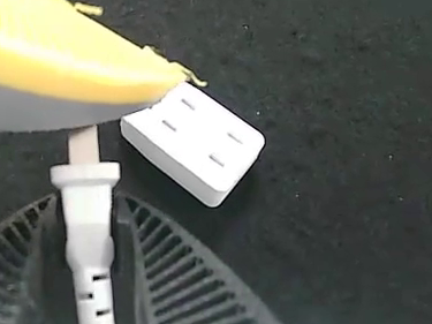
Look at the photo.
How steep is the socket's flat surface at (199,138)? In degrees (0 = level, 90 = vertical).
4°
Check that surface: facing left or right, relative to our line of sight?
right
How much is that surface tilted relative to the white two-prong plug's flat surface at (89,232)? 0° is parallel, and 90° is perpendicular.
31°
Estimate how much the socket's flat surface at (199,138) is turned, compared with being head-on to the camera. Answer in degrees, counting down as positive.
-22
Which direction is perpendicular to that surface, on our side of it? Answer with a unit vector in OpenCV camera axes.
x=0.21, y=-0.34, z=-0.92
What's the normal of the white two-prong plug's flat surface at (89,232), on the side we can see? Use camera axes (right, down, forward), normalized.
x=0.24, y=0.20, z=-0.95
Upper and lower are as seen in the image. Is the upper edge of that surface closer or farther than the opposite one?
closer
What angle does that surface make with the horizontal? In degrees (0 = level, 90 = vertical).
34°
